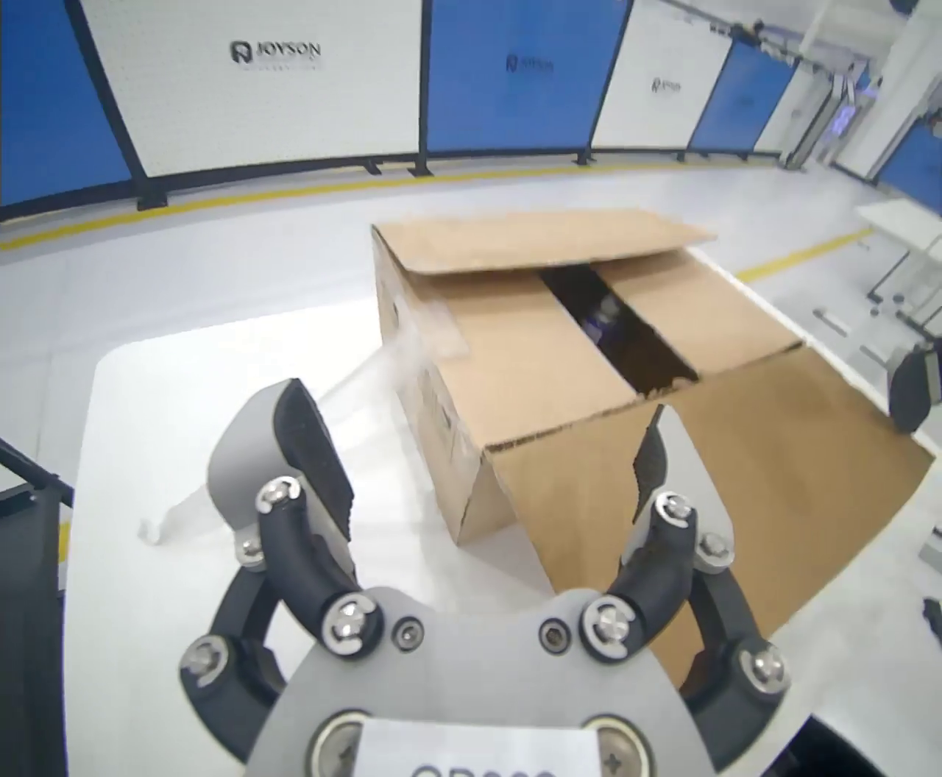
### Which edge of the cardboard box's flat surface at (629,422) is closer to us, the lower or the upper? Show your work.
Normal (right, down, forward): x=0.10, y=-0.60, z=-0.80
Result: The lower edge

